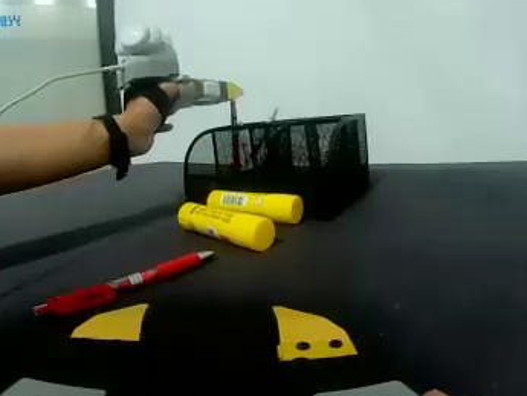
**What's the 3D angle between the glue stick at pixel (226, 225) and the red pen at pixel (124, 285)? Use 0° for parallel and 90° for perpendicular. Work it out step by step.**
Ends: left (178, 213); right (274, 237)
Axis, right to left (right, down, forward): x=-0.76, y=-0.11, z=0.64
Other ends: right (213, 252); left (35, 313)
Other axis, left to right: x=0.70, y=-0.25, z=0.66
Result: 85 degrees

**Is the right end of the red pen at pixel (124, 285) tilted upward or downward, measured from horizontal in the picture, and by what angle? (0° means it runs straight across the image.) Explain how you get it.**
Ends: right (213, 252); left (35, 313)
Result: upward by 19 degrees

